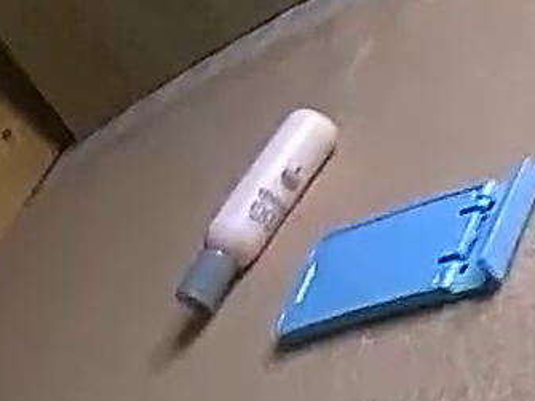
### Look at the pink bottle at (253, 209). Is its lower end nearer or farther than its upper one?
nearer

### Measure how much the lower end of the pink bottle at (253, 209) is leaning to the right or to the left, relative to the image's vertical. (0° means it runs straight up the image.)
left by 34 degrees

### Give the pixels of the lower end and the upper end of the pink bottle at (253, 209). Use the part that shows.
(190, 307) and (322, 114)

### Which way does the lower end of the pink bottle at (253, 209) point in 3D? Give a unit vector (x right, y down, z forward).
(-0.52, 0.81, -0.27)

